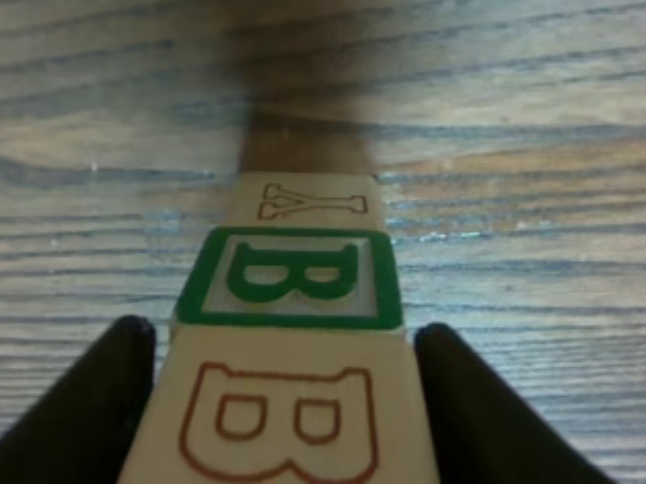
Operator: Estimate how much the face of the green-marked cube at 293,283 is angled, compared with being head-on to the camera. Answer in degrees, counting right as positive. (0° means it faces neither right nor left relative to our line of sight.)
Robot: 1
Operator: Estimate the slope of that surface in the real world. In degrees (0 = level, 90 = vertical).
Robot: 86°
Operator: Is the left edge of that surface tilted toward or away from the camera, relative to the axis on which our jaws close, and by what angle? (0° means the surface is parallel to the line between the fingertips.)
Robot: 0°
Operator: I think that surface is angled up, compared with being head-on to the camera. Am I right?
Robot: Yes
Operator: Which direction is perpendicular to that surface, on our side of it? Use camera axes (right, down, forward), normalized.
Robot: [0.02, -0.87, -0.50]
